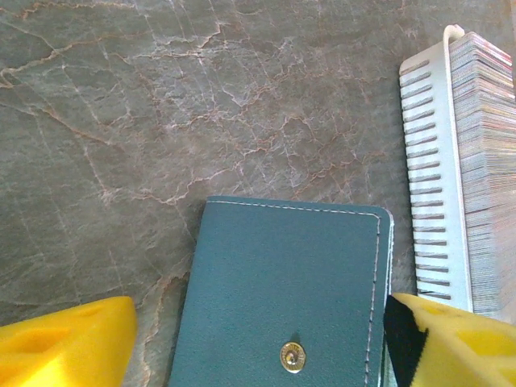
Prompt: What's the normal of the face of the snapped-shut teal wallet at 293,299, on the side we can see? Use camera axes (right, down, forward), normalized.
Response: (-0.40, -0.31, -0.86)

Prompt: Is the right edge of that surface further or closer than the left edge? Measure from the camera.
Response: Closer

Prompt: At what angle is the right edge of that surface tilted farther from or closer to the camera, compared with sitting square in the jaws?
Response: 22 degrees closer to the camera

